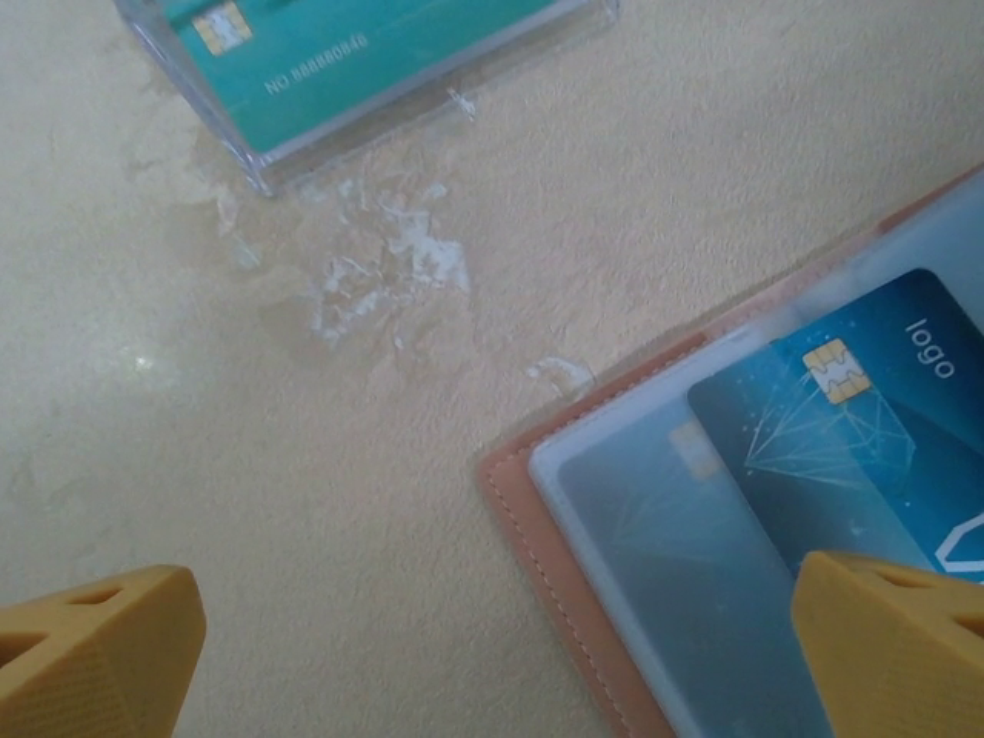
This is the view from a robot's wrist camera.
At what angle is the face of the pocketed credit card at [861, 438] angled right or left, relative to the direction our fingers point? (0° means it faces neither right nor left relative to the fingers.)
left by 13°
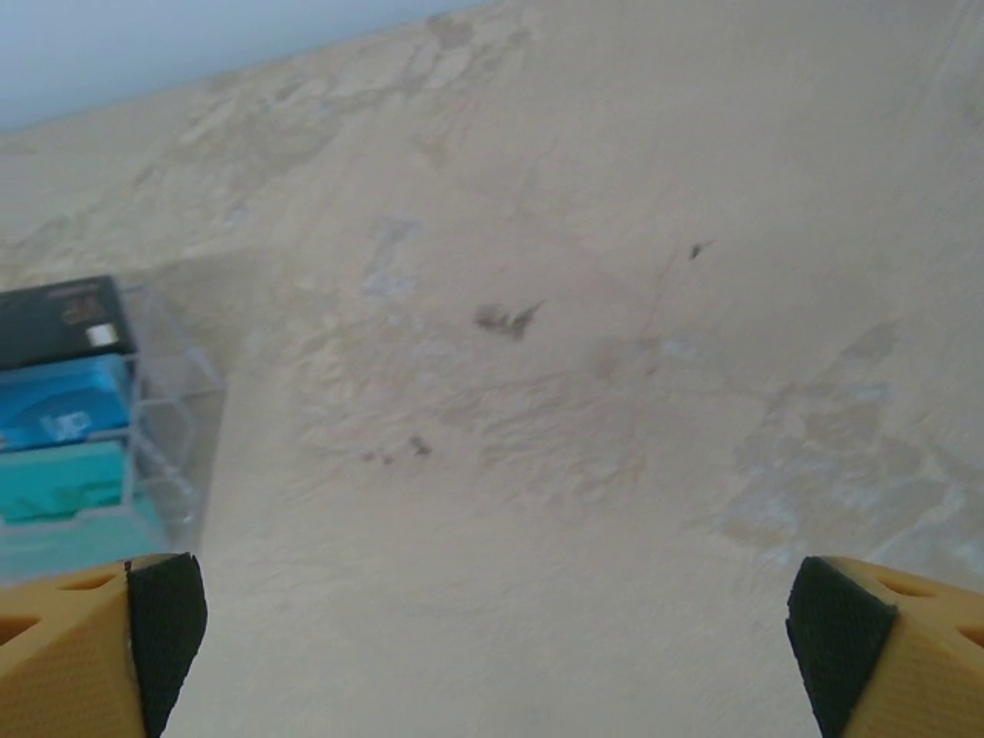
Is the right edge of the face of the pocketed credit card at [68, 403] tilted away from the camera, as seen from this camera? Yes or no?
no
